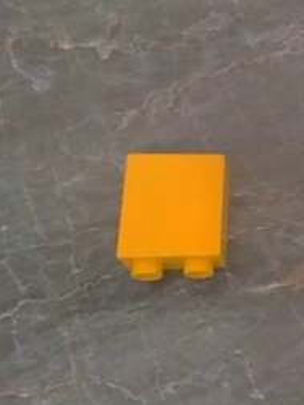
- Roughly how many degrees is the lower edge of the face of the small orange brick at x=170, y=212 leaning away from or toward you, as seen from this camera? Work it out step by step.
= Normal (right, down, forward): [-0.23, -0.37, -0.90]
Result: 21 degrees toward.
